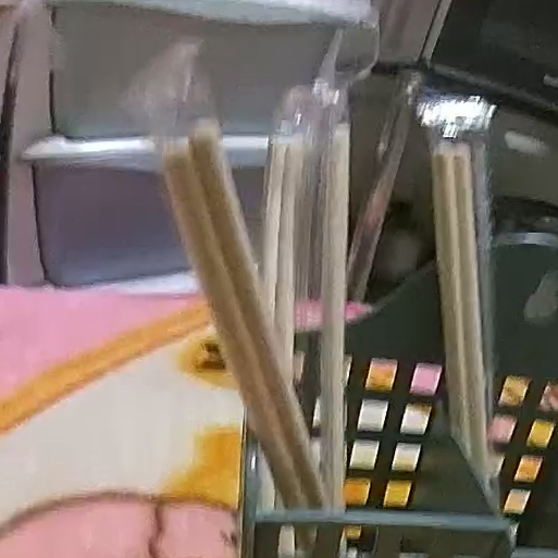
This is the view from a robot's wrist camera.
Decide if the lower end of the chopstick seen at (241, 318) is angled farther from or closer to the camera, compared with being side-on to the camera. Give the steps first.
Ends: lower (311, 508); upper (180, 129)
Axis, upper to lower (right, down, forward): (0.28, 0.88, 0.38)
Result: Farther from the camera.
